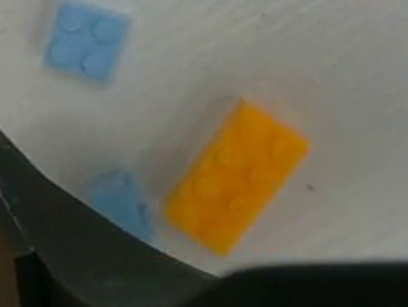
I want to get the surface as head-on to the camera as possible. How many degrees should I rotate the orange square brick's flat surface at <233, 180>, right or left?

0°

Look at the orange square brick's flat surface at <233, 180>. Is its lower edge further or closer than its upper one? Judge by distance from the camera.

Further

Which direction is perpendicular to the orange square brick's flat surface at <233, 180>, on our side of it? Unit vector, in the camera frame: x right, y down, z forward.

(-0.03, 0.20, -0.98)

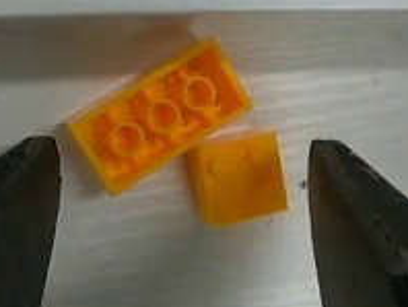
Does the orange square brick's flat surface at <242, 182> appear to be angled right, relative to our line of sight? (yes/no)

Yes

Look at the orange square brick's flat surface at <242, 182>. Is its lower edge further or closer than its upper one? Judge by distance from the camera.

Further

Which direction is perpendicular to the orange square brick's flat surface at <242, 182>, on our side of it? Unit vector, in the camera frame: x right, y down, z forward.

(0.26, 0.15, -0.95)

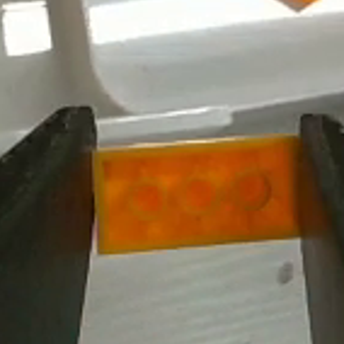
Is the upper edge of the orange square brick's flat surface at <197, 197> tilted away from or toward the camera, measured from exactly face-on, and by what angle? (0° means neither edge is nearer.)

14° toward

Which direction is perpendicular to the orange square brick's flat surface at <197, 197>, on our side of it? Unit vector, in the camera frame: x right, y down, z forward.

(0.02, 0.21, -0.98)

